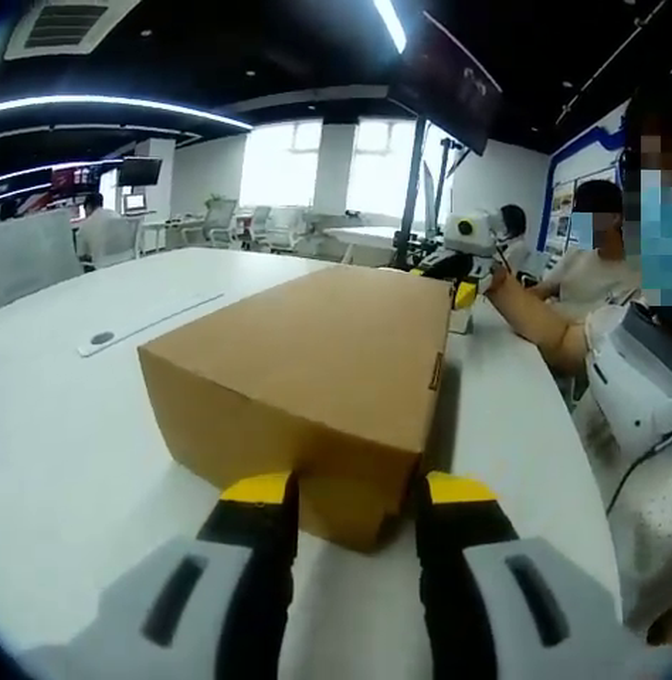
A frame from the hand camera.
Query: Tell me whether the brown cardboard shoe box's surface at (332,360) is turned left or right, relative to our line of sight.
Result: Right.
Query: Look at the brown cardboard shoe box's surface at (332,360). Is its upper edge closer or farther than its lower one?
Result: Farther.
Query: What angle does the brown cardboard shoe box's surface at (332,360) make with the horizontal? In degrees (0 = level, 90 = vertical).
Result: 0°.
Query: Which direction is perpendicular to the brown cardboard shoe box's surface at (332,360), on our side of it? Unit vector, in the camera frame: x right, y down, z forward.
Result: [0.09, -0.90, -0.42]
